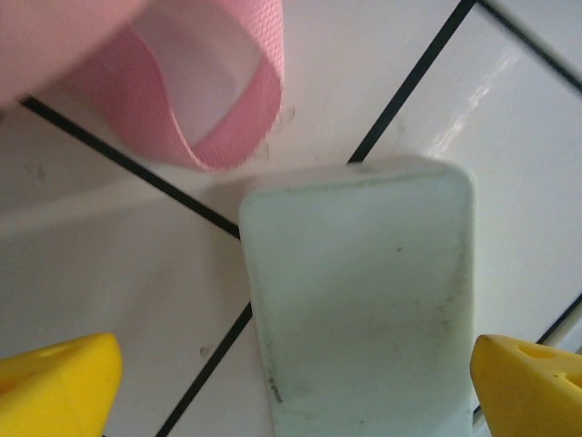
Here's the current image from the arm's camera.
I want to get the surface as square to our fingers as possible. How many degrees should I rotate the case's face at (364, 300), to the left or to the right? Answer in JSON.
{"turn": "left", "degrees": 3}
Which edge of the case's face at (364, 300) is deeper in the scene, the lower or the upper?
Lower.
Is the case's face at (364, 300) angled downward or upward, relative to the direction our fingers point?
Up.
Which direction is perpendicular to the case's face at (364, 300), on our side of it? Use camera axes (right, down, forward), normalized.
(0.05, 0.25, -0.97)
